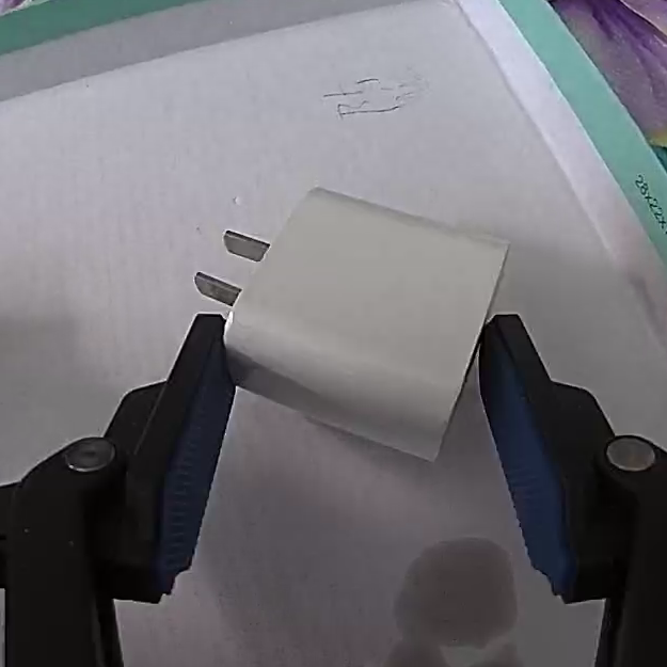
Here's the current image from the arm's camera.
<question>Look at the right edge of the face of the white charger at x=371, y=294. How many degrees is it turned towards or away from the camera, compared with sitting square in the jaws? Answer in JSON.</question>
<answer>{"direction": "none", "degrees": 0}</answer>
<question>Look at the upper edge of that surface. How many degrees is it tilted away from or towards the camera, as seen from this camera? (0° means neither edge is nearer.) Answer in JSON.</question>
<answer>{"direction": "away", "degrees": 31}</answer>
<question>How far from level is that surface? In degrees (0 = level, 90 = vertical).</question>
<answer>7 deg</answer>
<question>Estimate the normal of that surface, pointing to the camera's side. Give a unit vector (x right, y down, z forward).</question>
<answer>x=-0.01, y=-0.47, z=-0.88</answer>
